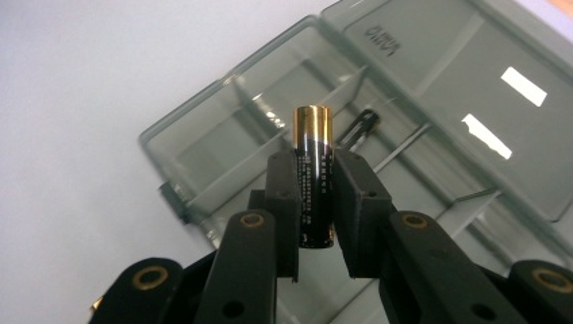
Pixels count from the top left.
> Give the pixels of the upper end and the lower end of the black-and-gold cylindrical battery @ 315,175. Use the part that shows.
312,105 and 318,247
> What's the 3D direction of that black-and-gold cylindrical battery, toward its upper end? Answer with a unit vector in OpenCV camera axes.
x=-0.03, y=-0.99, z=0.15
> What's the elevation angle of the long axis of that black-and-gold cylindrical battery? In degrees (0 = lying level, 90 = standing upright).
7°.
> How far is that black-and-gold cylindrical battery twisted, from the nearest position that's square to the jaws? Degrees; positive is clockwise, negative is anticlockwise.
-2
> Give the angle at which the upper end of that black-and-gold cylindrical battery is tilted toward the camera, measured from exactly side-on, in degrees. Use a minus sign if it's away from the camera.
-6
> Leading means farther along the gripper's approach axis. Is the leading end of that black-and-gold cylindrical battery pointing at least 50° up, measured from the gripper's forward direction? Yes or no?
Yes.
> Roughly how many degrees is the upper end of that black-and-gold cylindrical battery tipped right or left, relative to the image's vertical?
2° left.
